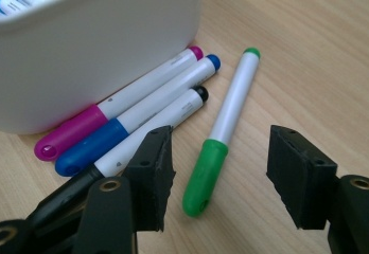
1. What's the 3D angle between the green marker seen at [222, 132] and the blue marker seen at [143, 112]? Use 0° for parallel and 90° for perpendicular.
26°.
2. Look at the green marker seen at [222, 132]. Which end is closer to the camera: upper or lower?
The lower end.
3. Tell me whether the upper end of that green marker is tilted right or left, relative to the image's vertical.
Right.
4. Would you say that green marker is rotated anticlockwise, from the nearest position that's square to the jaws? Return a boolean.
False
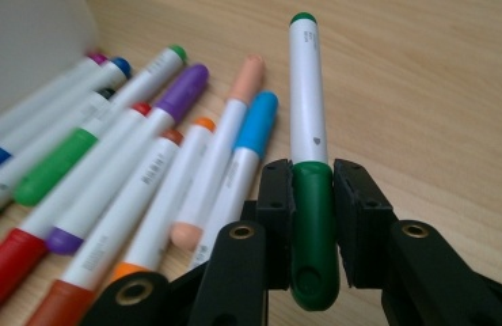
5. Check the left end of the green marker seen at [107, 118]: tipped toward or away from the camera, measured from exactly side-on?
Toward the camera.
